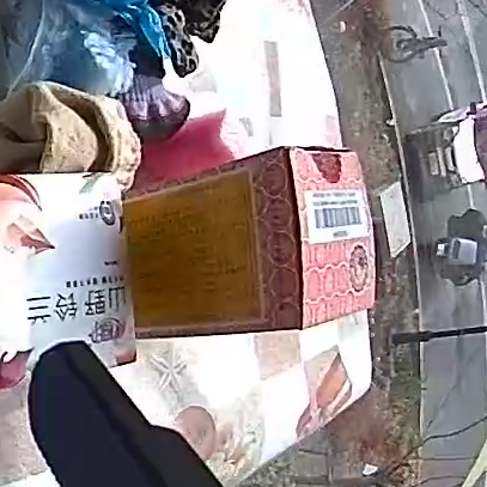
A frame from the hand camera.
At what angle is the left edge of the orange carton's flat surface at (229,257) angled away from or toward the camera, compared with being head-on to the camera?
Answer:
away by 32 degrees
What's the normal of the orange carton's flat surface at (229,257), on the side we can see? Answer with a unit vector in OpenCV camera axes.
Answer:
[-0.51, 0.02, -0.86]
